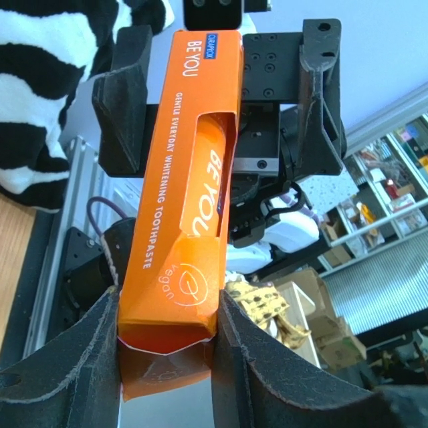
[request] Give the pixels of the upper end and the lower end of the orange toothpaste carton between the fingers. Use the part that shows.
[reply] <211, 27> and <166, 356>
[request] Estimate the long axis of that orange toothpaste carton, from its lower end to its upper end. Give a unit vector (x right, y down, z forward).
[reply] [0.07, -0.79, 0.60]
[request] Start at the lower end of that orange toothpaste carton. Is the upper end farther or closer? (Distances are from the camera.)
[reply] farther
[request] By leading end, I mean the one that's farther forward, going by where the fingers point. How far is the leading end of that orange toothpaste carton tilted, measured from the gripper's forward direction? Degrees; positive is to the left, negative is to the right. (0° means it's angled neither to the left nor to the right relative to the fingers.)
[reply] -7
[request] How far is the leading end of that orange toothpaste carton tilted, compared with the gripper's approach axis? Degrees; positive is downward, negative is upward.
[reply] -7
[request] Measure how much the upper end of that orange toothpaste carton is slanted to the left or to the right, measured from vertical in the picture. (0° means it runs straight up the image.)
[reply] to the right by 8°
